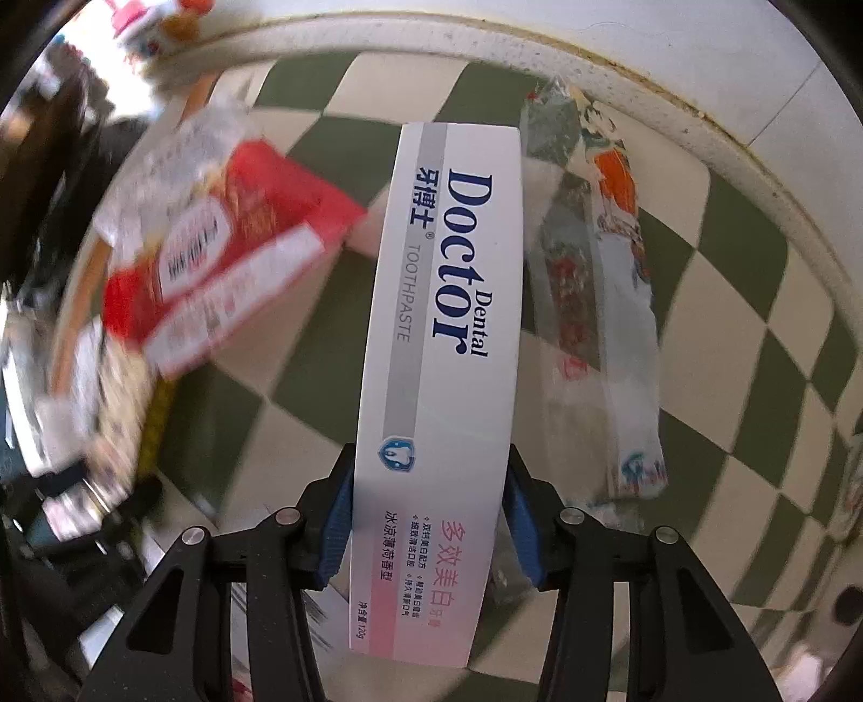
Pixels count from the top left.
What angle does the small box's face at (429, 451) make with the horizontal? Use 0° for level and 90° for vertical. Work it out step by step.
Normal (right, down, forward): x=-0.02, y=-0.14, z=-0.99
Up: x=-0.05, y=-0.15, z=-0.99
Result: 2°

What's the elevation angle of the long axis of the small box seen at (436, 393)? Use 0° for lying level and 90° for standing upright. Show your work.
Ends: lower (411, 663); upper (456, 120)
Axis, upper to lower (right, down, forward): x=-0.08, y=0.99, z=-0.12
Up: x=-0.05, y=-0.15, z=-0.99
Result: 2°

